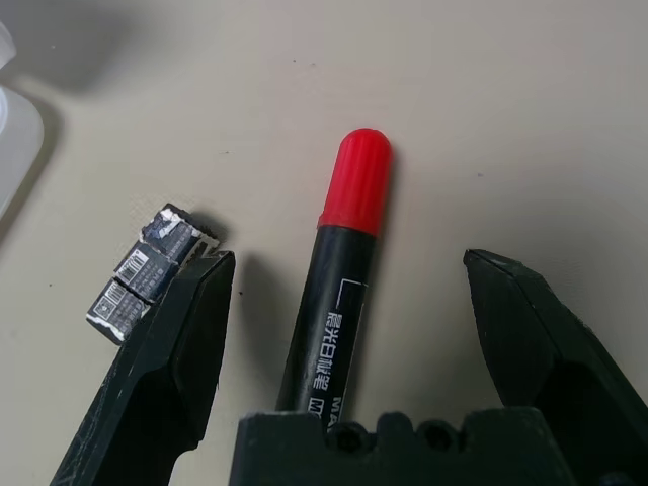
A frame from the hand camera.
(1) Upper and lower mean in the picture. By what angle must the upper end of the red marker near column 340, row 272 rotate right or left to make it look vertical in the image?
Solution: Turn it left by 12°.
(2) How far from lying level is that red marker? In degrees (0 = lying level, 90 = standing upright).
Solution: 2°.
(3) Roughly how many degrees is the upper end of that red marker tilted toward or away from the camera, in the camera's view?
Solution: Away by 7°.
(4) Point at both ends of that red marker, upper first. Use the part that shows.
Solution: column 370, row 129 and column 308, row 422
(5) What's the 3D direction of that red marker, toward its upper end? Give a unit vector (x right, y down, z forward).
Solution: [0.21, -0.96, 0.17]
